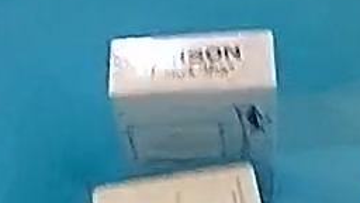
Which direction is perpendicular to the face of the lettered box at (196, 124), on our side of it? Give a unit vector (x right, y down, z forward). [0.04, 0.79, -0.61]
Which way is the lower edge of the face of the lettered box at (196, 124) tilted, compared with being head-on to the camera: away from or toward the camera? Away
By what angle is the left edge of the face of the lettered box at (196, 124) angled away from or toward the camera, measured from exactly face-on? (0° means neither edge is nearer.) 5° toward
